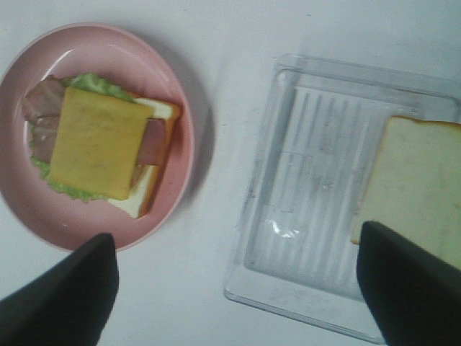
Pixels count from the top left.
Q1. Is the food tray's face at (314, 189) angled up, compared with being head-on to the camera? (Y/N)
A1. N

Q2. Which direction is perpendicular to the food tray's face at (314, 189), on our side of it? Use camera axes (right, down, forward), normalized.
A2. (-0.20, 0.13, -0.97)

